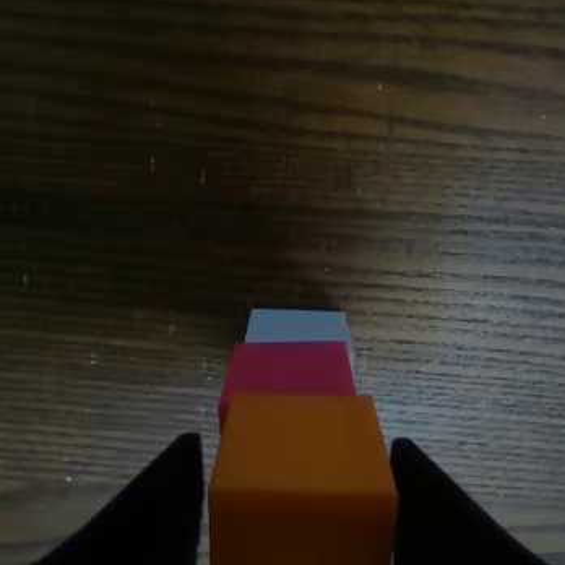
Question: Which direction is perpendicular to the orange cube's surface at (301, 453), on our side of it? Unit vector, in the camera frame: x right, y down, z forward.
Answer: x=0.04, y=-0.91, z=-0.42

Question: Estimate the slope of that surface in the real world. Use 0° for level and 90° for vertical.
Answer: 82°

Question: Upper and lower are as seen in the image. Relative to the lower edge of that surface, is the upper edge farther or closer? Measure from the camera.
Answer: Farther

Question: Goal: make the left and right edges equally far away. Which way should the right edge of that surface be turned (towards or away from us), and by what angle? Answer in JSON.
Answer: {"turn": "towards", "degrees": 5}

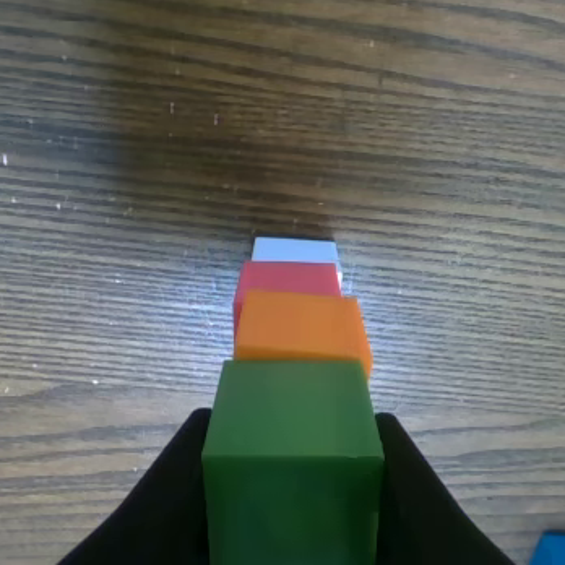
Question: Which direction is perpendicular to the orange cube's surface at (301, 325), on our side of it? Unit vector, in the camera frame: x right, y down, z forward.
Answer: x=0.02, y=-0.84, z=-0.53

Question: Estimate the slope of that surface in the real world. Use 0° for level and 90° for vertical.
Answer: 81°

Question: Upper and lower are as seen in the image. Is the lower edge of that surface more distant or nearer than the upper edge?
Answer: Nearer

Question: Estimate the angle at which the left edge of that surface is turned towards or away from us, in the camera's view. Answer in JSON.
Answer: {"direction": "towards", "degrees": 4}

